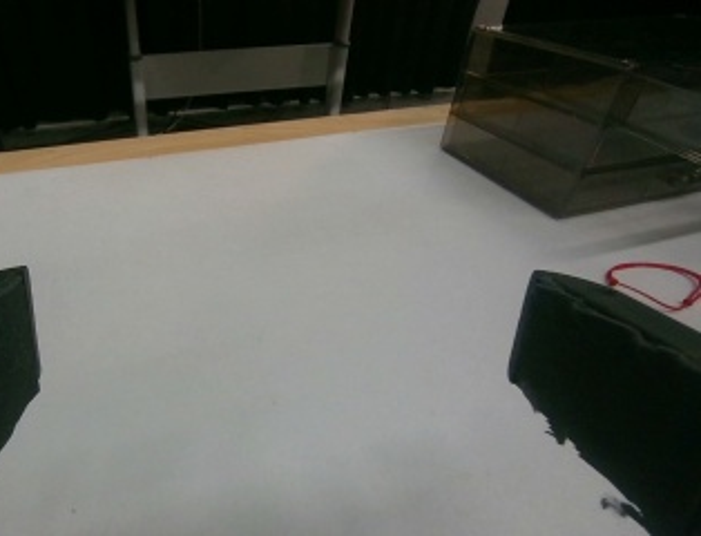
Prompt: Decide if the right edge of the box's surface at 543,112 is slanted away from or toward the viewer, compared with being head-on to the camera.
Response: toward

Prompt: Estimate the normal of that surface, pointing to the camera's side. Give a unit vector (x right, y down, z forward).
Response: (-0.85, 0.17, -0.49)

